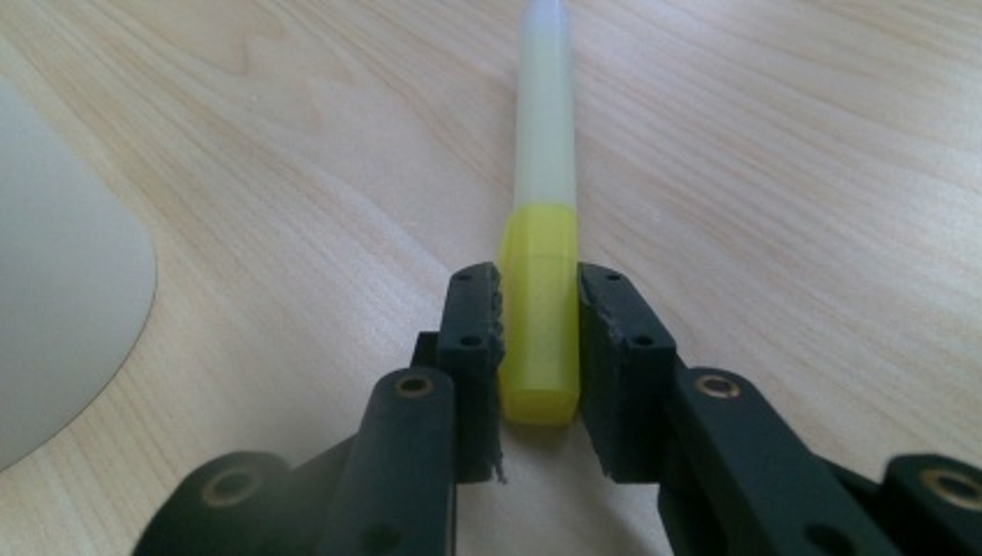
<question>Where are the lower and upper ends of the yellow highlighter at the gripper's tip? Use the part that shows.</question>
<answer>(537, 423) and (548, 0)</answer>
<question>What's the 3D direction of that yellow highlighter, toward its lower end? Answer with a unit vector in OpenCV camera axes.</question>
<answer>x=-0.07, y=0.88, z=-0.47</answer>
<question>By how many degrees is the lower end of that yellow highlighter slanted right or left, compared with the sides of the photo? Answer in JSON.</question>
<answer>{"direction": "left", "degrees": 2}</answer>
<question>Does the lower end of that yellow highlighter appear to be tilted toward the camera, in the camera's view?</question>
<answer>Yep.</answer>
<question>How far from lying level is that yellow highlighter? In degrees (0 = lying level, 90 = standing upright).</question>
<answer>4°.</answer>
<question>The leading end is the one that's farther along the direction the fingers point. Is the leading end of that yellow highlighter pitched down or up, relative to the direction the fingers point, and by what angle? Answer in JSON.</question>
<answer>{"direction": "up", "degrees": 44}</answer>
